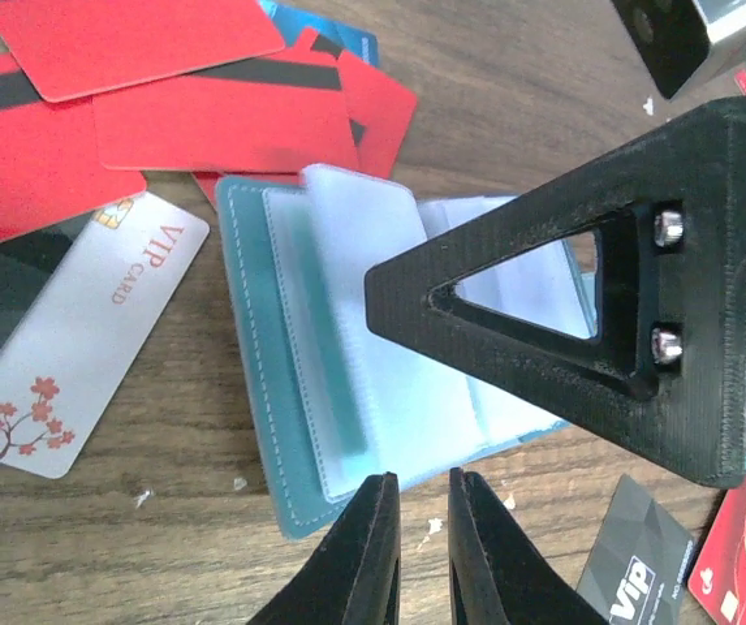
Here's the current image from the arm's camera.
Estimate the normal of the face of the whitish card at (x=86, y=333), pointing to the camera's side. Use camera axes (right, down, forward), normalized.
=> [0.38, -0.25, -0.89]
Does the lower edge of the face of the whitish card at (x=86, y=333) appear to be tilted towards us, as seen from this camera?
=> yes
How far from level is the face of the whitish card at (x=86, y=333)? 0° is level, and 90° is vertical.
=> 0°
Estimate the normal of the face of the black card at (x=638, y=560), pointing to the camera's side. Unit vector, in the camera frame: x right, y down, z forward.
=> [0.37, -0.26, -0.89]
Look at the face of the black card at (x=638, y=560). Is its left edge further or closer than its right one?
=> closer
